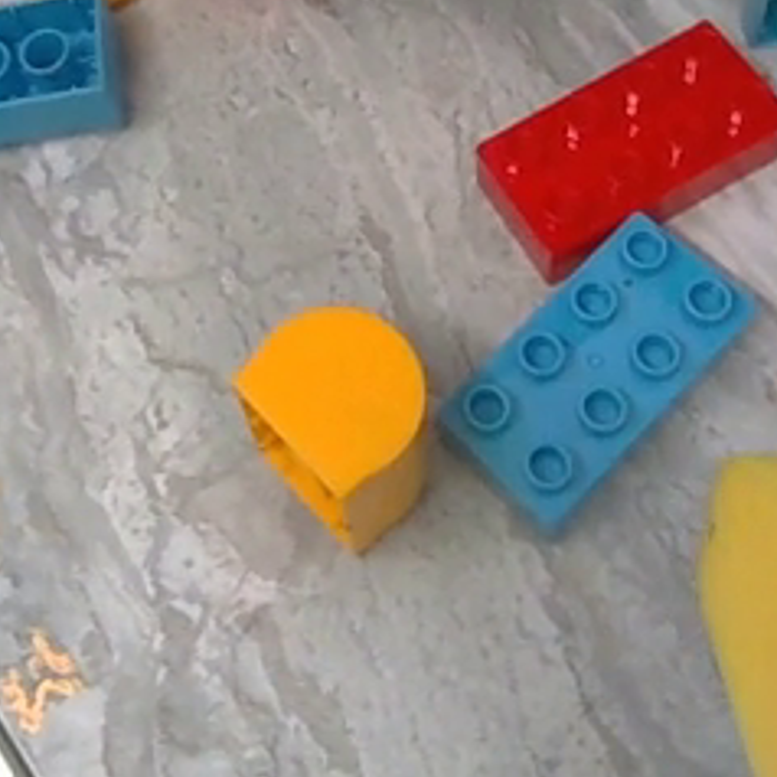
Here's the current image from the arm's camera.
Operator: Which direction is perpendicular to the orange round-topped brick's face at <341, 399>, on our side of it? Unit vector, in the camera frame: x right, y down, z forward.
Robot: [-0.06, -0.29, -0.96]
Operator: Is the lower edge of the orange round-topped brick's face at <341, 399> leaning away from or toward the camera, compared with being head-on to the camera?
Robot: toward
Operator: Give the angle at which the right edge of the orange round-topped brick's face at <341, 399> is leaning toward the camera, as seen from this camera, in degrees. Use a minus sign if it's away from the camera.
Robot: 5
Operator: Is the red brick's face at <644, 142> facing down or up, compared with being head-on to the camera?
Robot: up
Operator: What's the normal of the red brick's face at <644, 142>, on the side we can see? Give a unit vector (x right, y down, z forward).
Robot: [-0.08, -0.24, -0.97]
